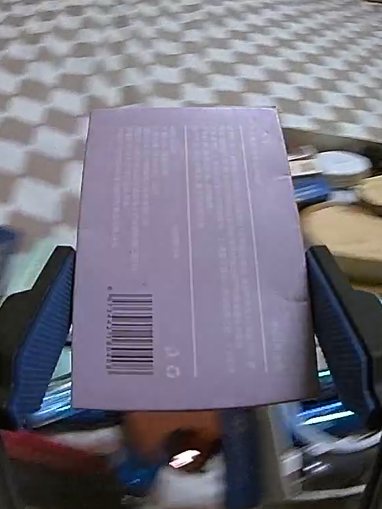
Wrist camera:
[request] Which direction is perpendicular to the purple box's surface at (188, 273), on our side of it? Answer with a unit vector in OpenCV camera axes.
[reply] (0.03, -0.35, -0.94)
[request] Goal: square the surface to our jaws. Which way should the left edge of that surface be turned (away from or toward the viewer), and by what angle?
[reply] 0 degrees
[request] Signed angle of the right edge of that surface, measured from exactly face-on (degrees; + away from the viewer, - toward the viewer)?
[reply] 1
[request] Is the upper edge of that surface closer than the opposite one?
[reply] no
